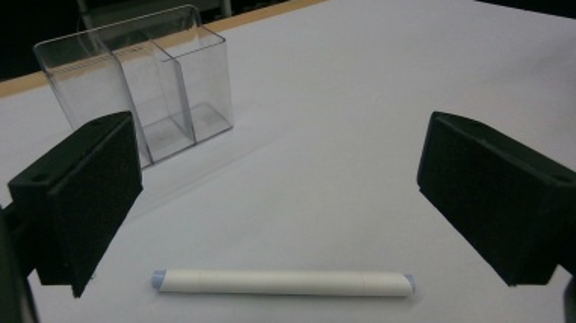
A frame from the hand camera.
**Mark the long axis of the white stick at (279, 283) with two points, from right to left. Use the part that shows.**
(413, 284) and (151, 280)

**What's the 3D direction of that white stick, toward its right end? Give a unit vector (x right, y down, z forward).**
x=1.00, y=-0.02, z=0.01

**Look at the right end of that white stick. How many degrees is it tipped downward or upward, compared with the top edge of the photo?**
Down by 1 degree

